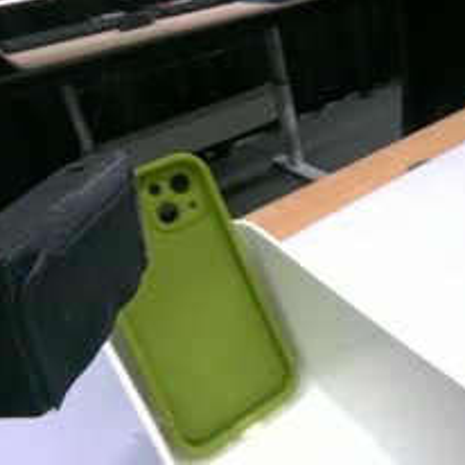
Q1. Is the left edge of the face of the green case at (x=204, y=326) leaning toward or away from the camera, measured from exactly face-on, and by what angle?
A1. toward by 13 degrees

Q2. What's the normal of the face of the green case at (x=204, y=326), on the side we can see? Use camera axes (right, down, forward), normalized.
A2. (0.28, -0.08, -0.96)

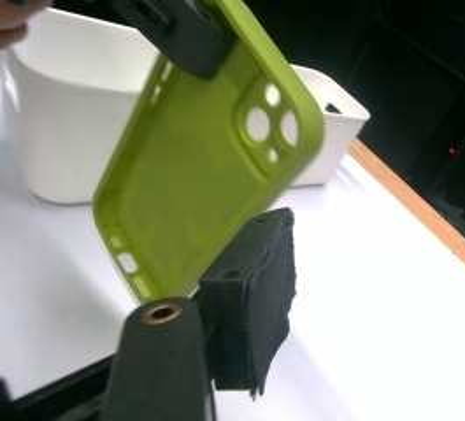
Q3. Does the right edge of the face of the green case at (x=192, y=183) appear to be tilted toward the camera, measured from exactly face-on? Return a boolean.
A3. true

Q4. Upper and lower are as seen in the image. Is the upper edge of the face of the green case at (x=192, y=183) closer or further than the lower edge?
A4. closer

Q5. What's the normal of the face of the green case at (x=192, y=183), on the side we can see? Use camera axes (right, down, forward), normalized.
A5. (-0.77, 0.15, -0.62)

